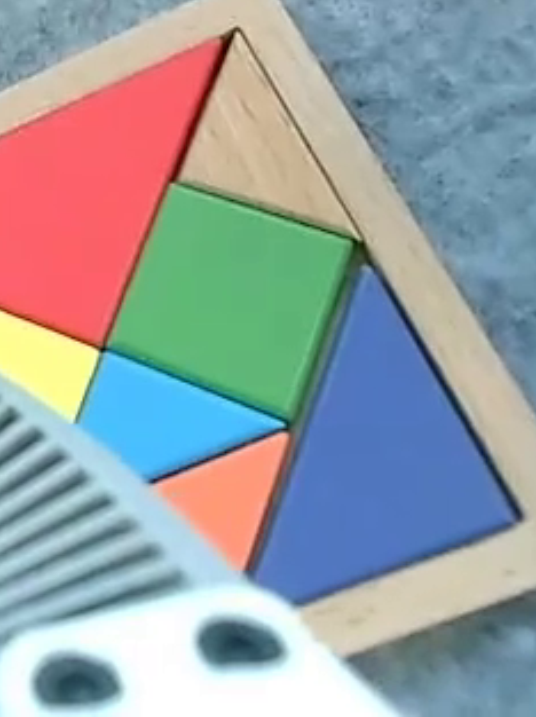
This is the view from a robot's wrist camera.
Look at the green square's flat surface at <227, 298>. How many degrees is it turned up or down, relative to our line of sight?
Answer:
Up by 12°
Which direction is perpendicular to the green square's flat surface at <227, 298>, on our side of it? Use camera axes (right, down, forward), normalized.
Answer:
(0.06, -0.16, -0.99)
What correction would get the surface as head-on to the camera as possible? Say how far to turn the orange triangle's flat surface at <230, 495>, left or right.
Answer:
Turn it left by 4°
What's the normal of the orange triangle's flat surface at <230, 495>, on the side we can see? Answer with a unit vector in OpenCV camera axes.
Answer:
(0.10, -0.12, -0.99)
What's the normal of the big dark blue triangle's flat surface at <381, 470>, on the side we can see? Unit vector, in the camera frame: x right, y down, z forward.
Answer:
(0.08, -0.14, -0.99)
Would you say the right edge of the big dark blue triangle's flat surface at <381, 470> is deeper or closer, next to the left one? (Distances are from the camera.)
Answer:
Deeper
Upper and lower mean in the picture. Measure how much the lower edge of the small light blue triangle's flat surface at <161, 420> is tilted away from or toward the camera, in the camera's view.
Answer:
Toward the camera by 5°
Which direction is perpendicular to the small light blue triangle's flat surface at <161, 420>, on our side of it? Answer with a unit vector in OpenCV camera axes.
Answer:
(0.06, -0.15, -0.99)
